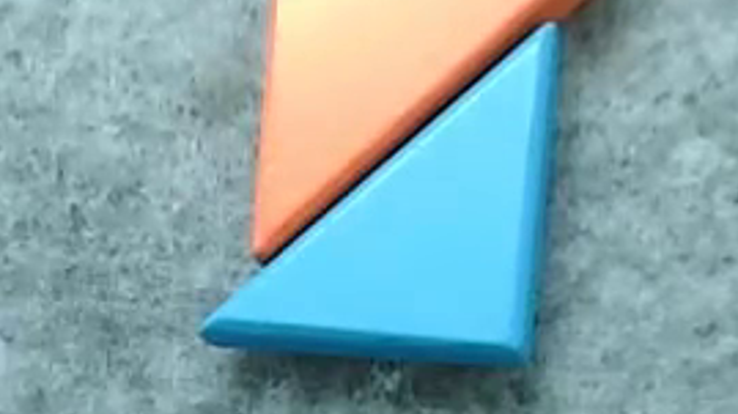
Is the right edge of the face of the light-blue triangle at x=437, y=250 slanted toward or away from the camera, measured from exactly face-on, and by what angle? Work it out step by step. Normal (right, down, forward): (-0.16, -0.34, -0.93)
Result: Toward by 6 degrees
